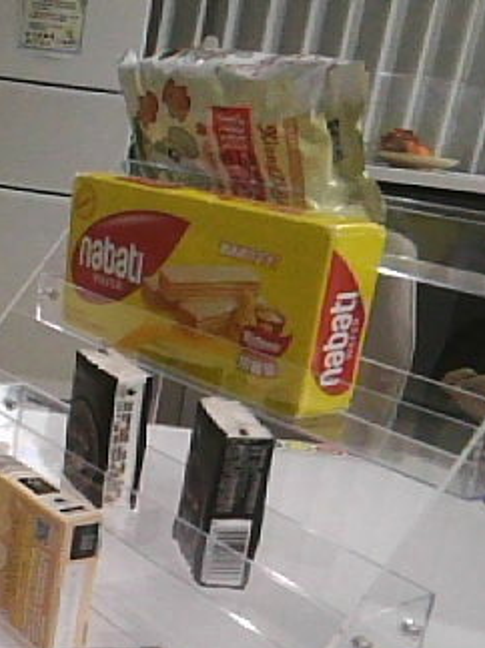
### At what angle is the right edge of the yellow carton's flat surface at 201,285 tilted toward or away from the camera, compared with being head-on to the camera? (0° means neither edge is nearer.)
Toward the camera by 46 deg.

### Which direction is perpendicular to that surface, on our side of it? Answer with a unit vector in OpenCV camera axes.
(-0.69, 0.04, -0.72)

